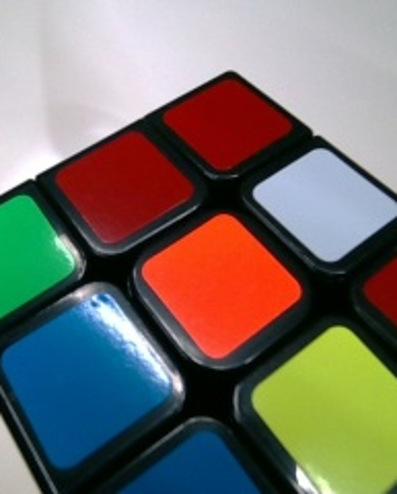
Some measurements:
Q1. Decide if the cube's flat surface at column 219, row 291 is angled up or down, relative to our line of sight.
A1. up

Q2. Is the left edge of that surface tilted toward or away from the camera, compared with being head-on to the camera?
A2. toward

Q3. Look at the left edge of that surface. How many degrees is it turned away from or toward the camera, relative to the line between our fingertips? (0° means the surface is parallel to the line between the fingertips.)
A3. 1 degree away

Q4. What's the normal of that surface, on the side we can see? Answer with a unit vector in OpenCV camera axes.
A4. [0.10, -0.48, -0.87]

